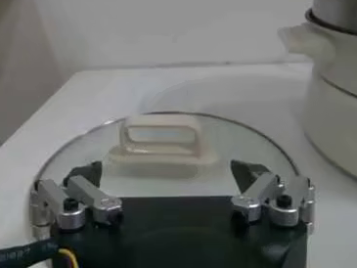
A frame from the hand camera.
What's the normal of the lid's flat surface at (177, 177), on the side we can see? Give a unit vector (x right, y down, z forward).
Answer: [-0.04, -0.86, -0.51]
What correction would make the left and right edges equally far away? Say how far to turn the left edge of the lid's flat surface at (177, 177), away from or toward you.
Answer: Turn it 3 degrees toward me.
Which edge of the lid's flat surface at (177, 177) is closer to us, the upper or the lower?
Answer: Lower.
